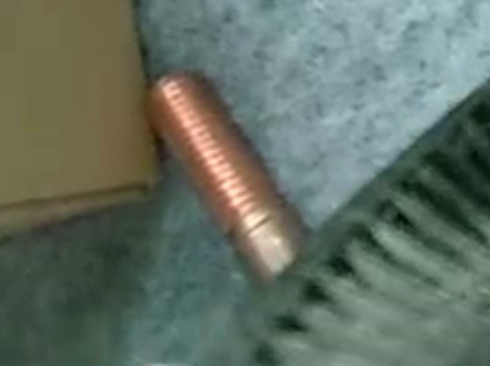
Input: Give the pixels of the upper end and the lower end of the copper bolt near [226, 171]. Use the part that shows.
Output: [162, 77] and [289, 264]
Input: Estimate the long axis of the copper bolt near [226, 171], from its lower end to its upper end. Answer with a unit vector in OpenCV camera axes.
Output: [-0.52, -0.77, 0.36]
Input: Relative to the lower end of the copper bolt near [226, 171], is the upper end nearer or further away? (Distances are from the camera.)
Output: Further away
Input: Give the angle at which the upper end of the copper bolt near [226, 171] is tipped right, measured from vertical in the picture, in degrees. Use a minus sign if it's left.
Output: -34
